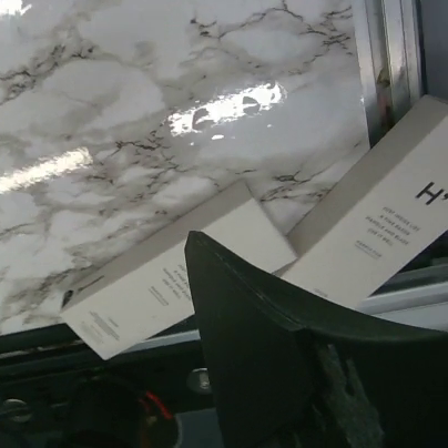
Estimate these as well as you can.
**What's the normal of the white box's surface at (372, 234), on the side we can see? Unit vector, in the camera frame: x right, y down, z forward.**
[0.13, 0.48, -0.87]

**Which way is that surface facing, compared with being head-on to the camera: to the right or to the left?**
right

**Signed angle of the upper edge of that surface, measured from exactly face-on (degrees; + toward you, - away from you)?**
32

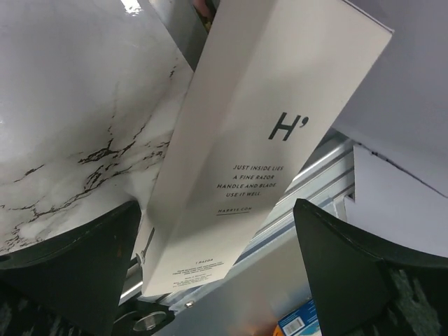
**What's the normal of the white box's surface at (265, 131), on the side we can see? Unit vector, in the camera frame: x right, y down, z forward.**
[0.37, 0.65, -0.66]

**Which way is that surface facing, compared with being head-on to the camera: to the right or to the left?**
right

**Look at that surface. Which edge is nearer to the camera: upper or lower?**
upper

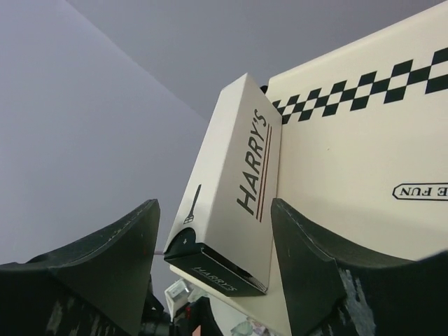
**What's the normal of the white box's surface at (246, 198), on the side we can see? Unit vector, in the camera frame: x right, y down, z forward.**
[0.74, -0.34, -0.58]

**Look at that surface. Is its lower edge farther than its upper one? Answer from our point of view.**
nope

